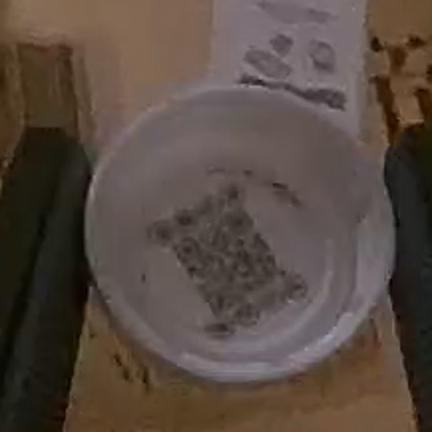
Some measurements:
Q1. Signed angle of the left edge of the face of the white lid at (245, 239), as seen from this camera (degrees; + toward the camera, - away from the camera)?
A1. 4

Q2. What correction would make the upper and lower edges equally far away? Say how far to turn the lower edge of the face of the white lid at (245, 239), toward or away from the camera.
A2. turn it away from the camera by 10 degrees

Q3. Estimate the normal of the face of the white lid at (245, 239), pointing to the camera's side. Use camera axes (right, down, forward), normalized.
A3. [0.05, -0.19, -0.98]

